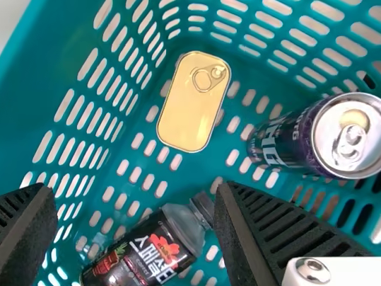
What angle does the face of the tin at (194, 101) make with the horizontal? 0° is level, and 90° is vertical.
1°

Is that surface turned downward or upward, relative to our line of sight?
upward

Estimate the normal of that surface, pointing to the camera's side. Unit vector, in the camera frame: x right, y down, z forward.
[0.05, -0.08, -1.00]

